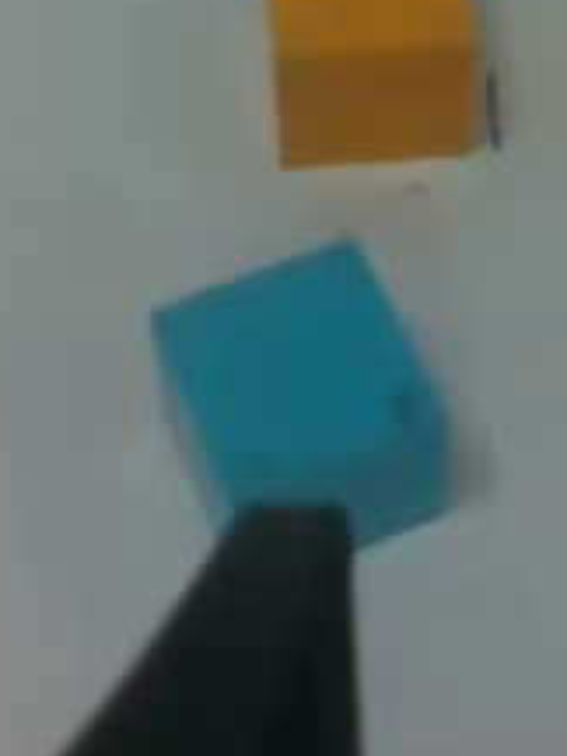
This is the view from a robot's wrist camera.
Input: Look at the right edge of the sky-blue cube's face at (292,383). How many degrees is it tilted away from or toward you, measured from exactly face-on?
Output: Away from me by 2 deg.
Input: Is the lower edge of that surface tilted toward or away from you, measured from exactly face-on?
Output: Toward me.
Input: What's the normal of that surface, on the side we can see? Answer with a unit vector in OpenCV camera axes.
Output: [0.03, -0.48, -0.88]
